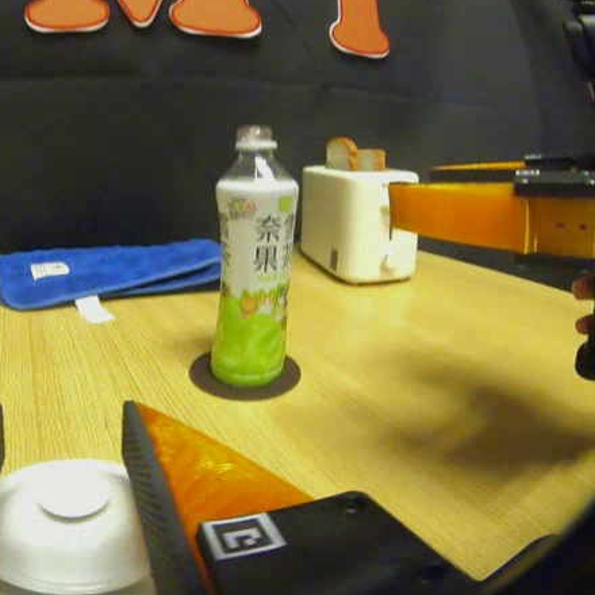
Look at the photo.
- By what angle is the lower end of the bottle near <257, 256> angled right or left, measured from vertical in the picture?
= 2° left
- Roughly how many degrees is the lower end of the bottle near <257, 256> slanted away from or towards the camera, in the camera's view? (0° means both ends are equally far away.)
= 19° away
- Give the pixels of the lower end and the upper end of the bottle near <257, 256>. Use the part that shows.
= <244, 388> and <254, 125>
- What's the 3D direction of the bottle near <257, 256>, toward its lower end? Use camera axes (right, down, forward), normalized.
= (-0.08, 0.92, 0.39)
